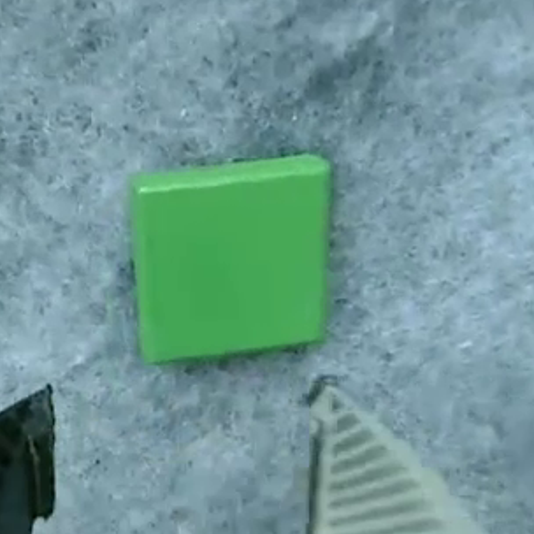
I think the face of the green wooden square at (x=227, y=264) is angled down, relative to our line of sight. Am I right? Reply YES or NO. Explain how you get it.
Normal (right, down, forward): [0.20, 0.26, -0.94]
Result: YES
